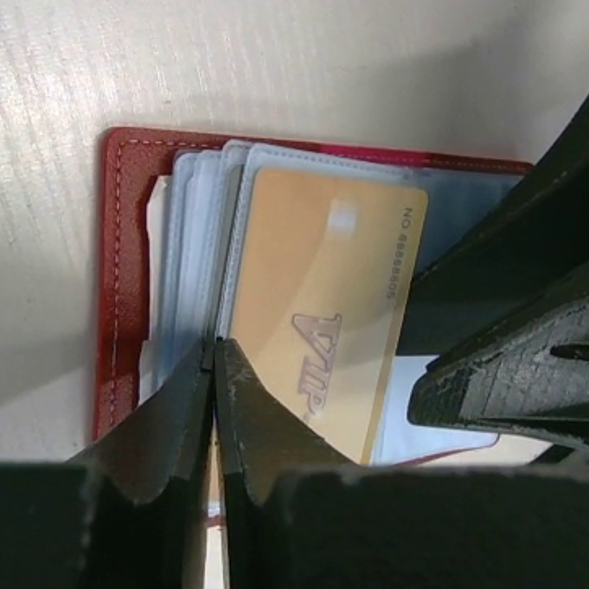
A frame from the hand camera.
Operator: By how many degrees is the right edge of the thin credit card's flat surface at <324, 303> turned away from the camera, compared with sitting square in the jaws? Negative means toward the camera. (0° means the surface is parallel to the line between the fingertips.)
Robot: 28
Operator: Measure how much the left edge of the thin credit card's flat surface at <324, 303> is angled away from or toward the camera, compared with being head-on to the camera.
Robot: Toward the camera by 38°.
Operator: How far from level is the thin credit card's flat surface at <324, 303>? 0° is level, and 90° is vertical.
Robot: 5°.
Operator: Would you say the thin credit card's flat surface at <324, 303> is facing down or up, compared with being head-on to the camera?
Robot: Down.
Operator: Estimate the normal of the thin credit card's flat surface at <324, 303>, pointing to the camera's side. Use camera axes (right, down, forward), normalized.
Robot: [0.57, 0.23, -0.79]
